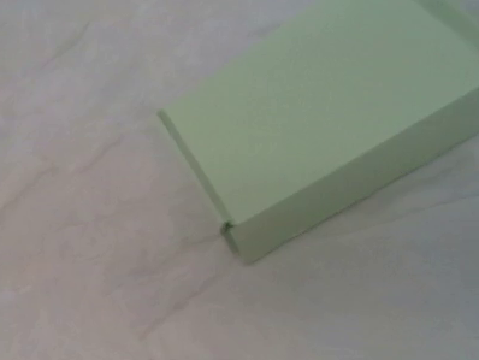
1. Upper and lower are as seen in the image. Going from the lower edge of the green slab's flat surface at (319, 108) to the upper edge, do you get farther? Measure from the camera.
Yes.
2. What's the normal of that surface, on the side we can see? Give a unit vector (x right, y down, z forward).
x=-0.22, y=-0.49, z=-0.84
